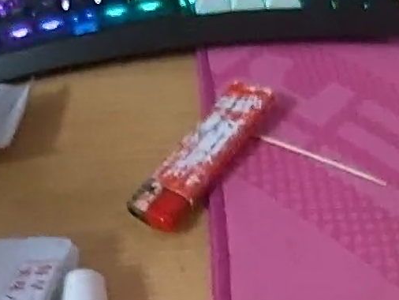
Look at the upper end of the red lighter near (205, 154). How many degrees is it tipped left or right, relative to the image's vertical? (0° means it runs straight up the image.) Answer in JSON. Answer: {"direction": "right", "degrees": 39}
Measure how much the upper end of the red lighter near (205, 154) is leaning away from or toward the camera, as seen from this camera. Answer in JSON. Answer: {"direction": "away", "degrees": 31}
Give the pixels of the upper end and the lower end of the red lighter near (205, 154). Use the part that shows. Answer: (263, 83) and (146, 226)
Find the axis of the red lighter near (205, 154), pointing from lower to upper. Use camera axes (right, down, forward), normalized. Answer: (0.55, -0.67, 0.49)
